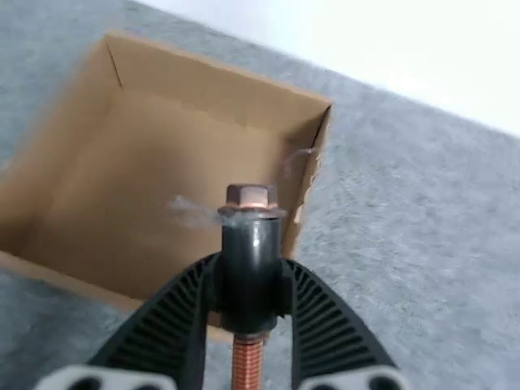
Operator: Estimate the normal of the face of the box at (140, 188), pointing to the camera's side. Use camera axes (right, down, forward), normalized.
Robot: x=0.12, y=-0.44, z=-0.89
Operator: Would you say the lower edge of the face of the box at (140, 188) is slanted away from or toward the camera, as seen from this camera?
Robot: Toward the camera
